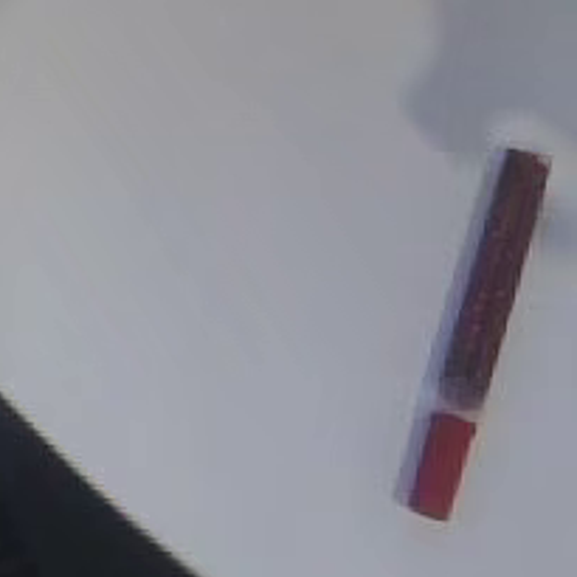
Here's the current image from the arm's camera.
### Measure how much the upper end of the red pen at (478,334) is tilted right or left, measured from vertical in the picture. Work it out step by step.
Ends: upper (530,153); lower (426,516)
Result: Right by 16°

